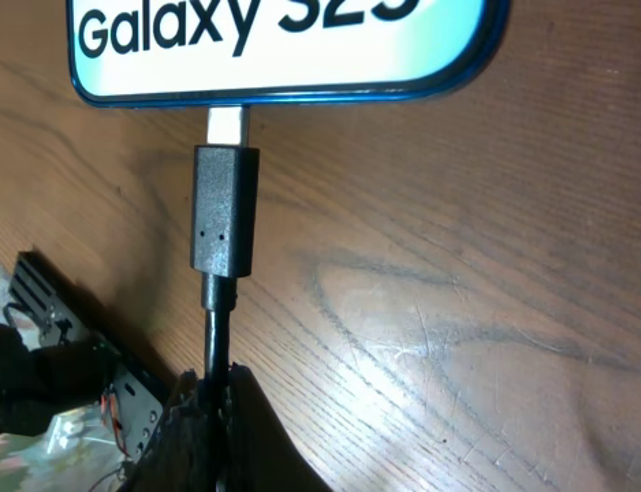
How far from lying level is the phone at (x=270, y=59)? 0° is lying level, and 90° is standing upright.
12°

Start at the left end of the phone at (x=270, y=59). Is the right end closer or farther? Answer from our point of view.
closer

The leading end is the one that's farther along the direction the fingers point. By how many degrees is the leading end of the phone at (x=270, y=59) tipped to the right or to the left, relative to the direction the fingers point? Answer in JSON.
{"direction": "left", "degrees": 61}

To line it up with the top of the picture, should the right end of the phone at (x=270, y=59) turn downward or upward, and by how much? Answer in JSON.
{"turn": "none", "degrees": 0}

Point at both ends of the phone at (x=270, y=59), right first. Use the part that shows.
(x=497, y=62) and (x=69, y=58)

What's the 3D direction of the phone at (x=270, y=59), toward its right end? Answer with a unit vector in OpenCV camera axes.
x=0.96, y=0.20, z=-0.22

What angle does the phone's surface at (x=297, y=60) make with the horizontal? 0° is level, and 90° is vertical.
15°

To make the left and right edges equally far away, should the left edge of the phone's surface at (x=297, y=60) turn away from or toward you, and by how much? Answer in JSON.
{"turn": "toward", "degrees": 18}

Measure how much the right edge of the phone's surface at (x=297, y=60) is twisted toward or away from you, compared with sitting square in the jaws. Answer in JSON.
{"direction": "toward", "degrees": 28}

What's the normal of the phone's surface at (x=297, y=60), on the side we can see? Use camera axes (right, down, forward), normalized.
x=-0.25, y=0.18, z=-0.95

